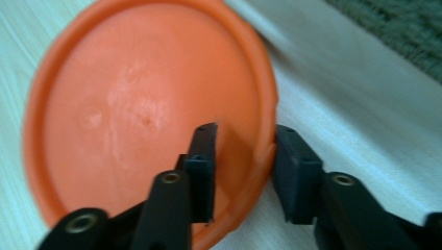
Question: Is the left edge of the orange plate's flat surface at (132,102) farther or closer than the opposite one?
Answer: farther

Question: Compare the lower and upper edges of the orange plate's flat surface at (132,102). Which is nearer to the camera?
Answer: lower

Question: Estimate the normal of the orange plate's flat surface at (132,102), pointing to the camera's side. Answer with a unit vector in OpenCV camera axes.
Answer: [-0.21, -0.17, -0.96]

